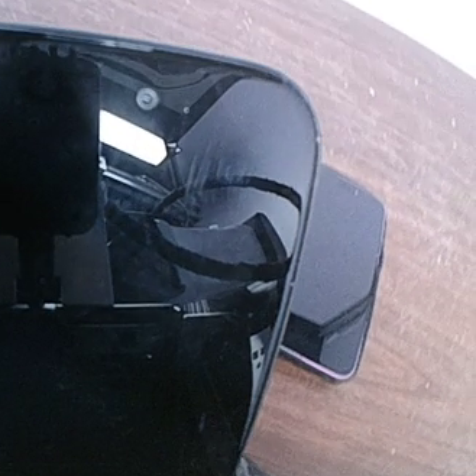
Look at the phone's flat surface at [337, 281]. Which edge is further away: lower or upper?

upper

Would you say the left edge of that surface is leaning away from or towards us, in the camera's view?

towards

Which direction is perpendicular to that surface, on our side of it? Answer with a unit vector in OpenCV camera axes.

(0.36, -0.46, -0.81)

